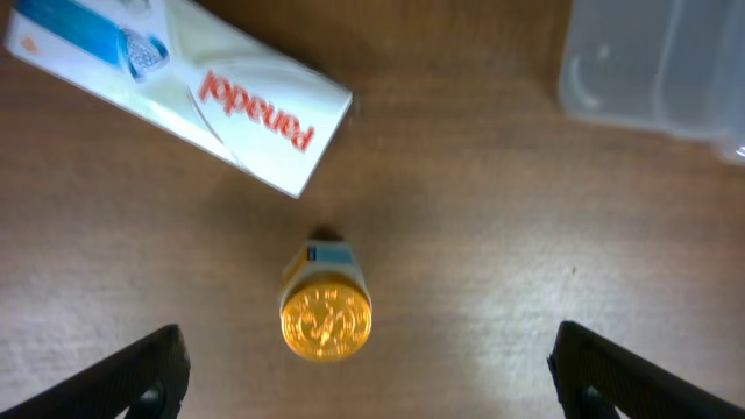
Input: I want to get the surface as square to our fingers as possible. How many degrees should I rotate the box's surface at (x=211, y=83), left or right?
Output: Turn it left by 8°
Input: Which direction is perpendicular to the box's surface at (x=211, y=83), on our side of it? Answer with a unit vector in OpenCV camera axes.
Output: x=0.13, y=0.29, z=-0.95
